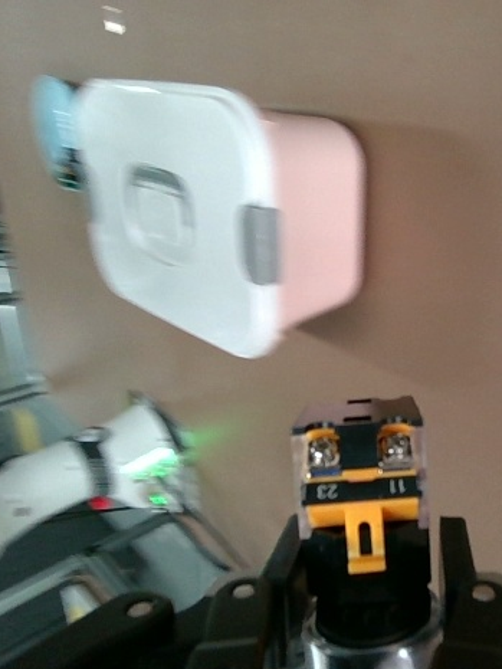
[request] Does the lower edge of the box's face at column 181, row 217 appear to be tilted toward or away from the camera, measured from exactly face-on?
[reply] away
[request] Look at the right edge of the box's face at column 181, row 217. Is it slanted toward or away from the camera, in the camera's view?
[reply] toward
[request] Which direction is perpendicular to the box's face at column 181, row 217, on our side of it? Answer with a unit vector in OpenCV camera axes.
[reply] x=-0.81, y=0.25, z=-0.53
